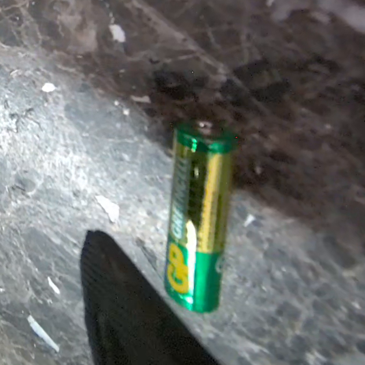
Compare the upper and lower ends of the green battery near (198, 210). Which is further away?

Lower

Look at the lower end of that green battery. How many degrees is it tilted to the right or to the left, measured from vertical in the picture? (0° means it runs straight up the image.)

4° left

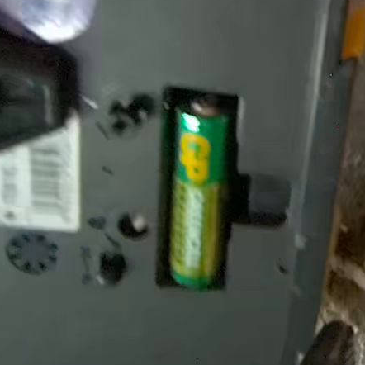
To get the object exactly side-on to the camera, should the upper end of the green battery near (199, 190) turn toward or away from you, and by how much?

Turn it 37° away from me

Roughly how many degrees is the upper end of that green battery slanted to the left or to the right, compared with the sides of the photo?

3° right

